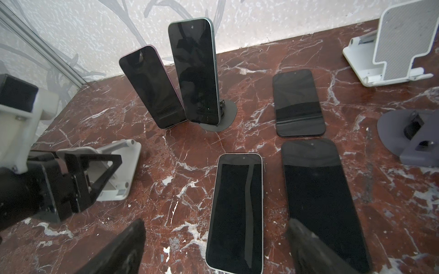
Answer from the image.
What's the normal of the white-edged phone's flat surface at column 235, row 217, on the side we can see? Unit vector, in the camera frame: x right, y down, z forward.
x=-0.28, y=-0.51, z=-0.81
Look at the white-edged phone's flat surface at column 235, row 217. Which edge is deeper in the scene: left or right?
Left.
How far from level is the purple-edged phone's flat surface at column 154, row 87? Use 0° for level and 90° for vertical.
72 degrees.
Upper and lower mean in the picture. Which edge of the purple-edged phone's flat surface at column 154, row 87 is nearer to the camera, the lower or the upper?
Upper.
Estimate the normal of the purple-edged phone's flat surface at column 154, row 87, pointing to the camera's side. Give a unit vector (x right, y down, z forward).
x=0.11, y=0.56, z=-0.82
